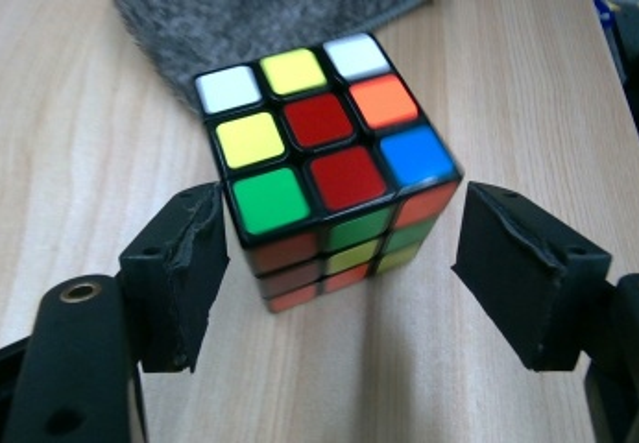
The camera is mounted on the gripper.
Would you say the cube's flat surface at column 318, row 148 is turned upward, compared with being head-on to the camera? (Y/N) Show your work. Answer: Normal (right, down, forward): (0.02, -0.46, -0.89)
Result: Y
